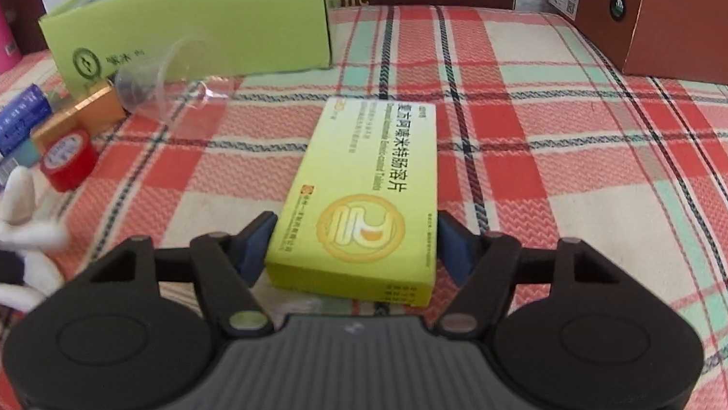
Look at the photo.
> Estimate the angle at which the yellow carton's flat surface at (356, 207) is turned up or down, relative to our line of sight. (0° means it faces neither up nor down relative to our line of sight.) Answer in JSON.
{"direction": "up", "degrees": 36}
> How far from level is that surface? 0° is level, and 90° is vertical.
1 degree.
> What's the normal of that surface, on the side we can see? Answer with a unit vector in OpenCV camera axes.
[-0.02, -0.60, -0.80]
